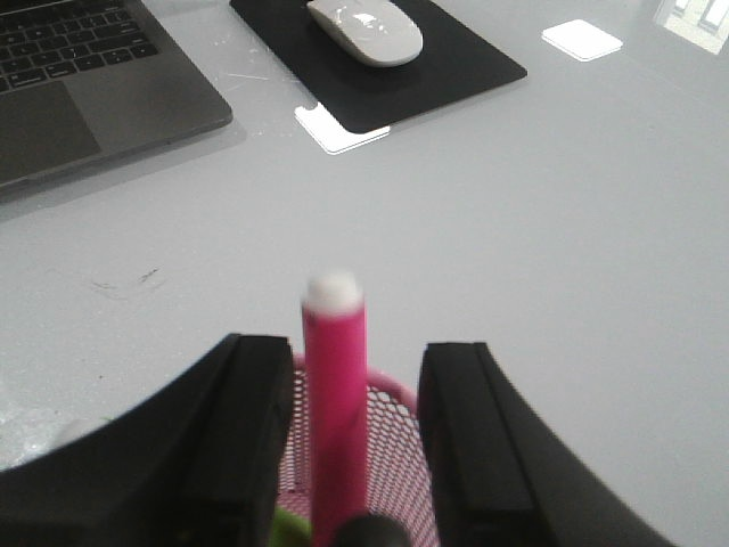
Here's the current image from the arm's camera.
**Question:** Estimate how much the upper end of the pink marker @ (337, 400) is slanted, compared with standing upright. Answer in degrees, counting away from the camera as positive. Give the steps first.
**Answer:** Ends: upper (334, 272); lower (340, 545)
Axis, lower to upper (right, down, forward): (0.00, -0.93, -0.36)
Up: (0.07, -0.62, -0.78)
Result: 30

